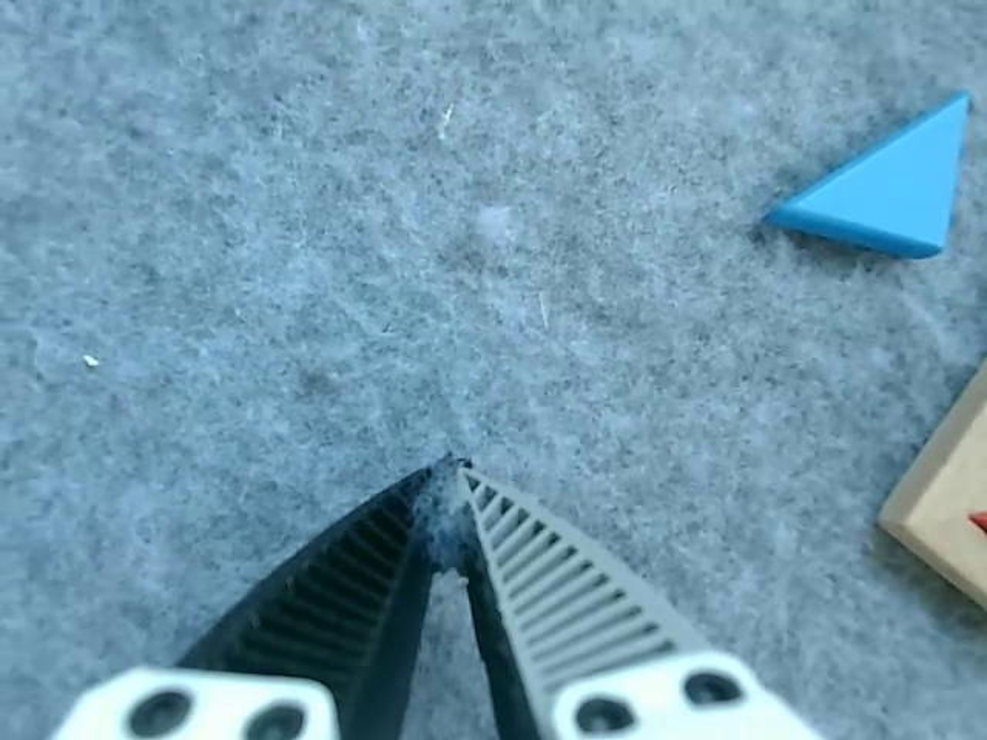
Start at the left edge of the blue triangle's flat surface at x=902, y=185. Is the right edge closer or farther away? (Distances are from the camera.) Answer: farther away
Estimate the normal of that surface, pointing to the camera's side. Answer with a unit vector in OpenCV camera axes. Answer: (0.08, -0.05, -1.00)
